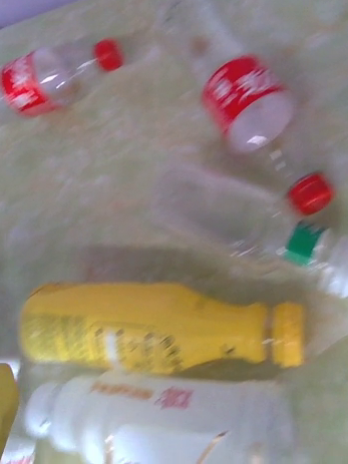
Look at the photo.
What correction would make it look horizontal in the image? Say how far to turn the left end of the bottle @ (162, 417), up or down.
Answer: turn it down by 2 degrees
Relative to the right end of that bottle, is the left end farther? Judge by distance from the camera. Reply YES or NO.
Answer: YES
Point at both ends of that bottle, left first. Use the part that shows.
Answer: (25, 413) and (292, 421)
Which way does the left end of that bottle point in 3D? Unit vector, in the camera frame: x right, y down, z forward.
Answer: x=-0.90, y=0.14, z=0.41
